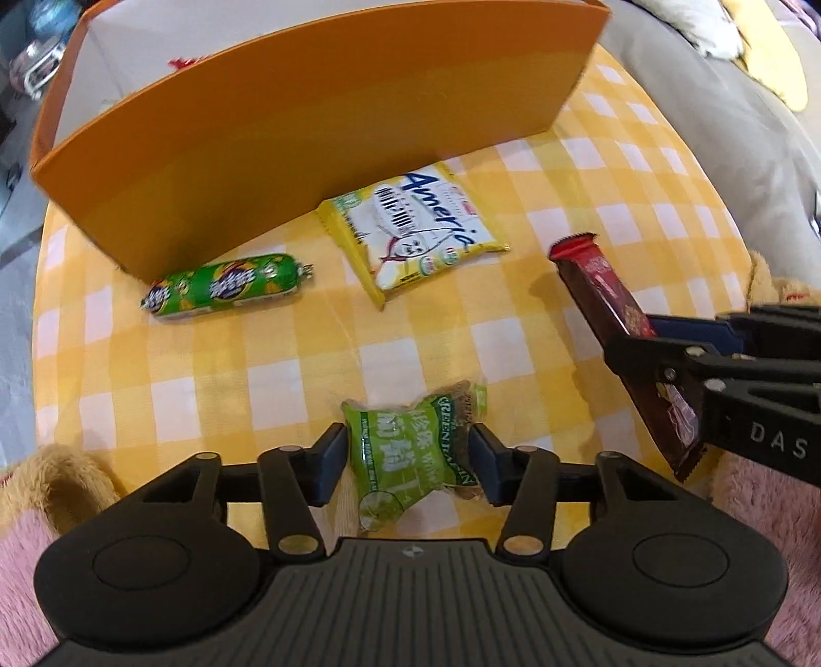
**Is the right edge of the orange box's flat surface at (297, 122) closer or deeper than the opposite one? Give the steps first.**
Normal (right, down, forward): (0.49, 0.85, -0.21)
Result: Deeper

